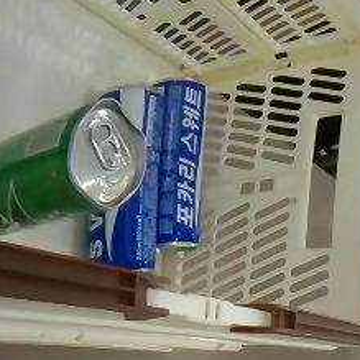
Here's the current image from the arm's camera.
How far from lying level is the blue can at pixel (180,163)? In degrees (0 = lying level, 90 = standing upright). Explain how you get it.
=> Ends: lower (178,248); upper (188,79)
Axis, upper to lower (right, down, forward): [-0.01, 0.98, -0.19]
Up: [0.75, -0.12, -0.65]
Result: 0 degrees
